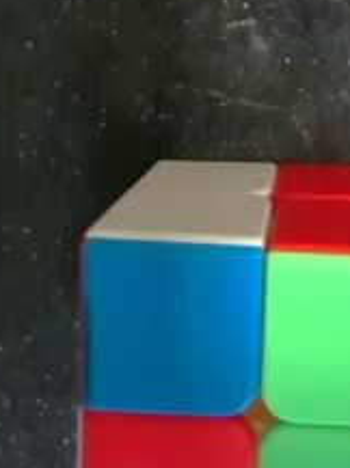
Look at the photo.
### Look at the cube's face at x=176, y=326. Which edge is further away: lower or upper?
lower

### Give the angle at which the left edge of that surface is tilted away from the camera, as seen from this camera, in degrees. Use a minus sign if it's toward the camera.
13

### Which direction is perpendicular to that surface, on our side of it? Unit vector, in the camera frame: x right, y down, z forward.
(-0.21, 0.24, -0.95)

